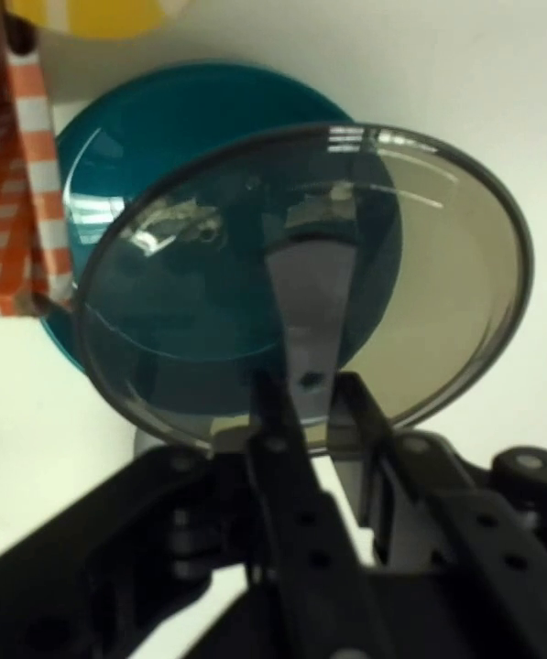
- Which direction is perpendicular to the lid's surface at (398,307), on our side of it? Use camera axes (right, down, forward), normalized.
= x=0.18, y=0.59, z=-0.79
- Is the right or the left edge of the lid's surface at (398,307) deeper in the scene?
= Right.
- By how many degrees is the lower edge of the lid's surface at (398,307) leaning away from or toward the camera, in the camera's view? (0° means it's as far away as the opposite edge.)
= 37 degrees away.
